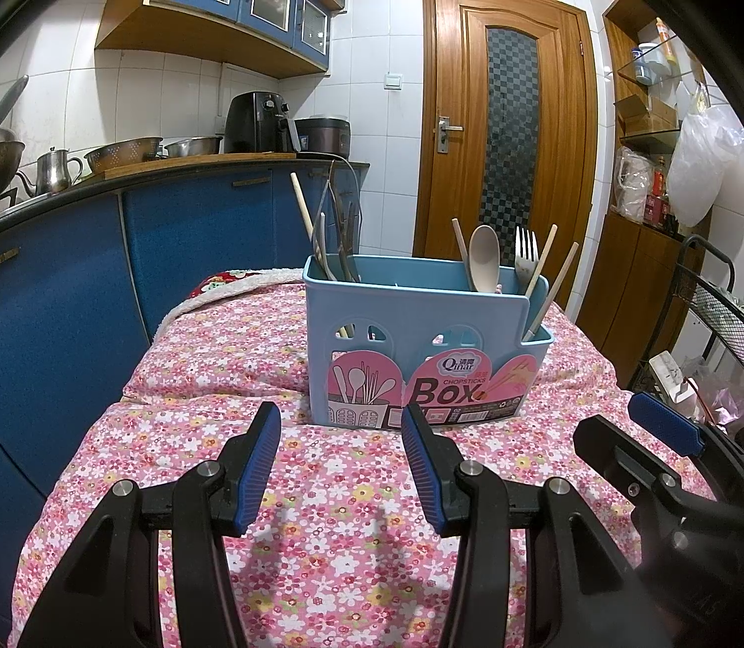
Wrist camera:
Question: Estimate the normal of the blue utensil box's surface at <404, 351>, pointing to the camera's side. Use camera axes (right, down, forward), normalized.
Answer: [0.01, 0.44, -0.90]

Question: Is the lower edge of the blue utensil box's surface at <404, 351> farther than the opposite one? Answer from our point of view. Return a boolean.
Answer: true

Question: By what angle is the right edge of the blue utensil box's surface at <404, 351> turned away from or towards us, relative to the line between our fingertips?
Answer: towards by 4°

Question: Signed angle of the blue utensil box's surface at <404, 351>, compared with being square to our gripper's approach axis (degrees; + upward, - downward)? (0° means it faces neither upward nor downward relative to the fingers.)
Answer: -13

